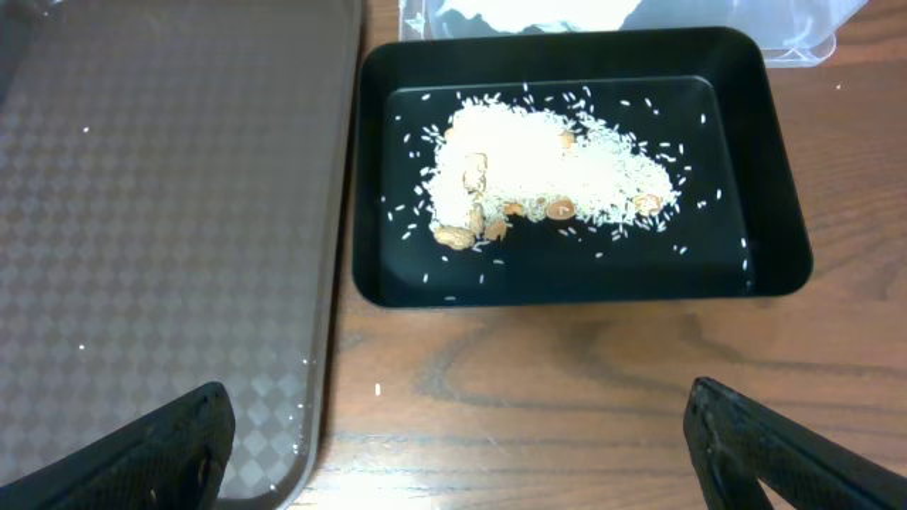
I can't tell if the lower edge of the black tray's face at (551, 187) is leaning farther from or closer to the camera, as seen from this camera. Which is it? Closer.
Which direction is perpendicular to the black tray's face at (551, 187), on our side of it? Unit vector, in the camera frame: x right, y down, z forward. (-0.03, -0.25, -0.97)
